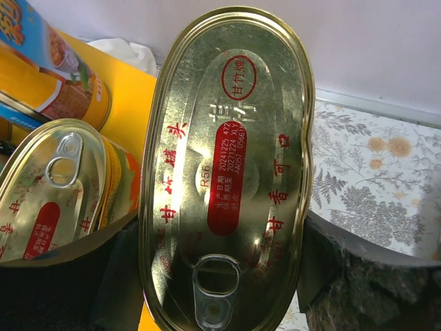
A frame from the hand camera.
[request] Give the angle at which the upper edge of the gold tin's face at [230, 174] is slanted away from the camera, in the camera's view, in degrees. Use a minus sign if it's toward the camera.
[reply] 3
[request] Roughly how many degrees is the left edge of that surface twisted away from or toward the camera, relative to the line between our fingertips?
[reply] 0 deg
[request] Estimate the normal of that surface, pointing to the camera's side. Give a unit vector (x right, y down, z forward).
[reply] (-0.02, -0.08, -1.00)
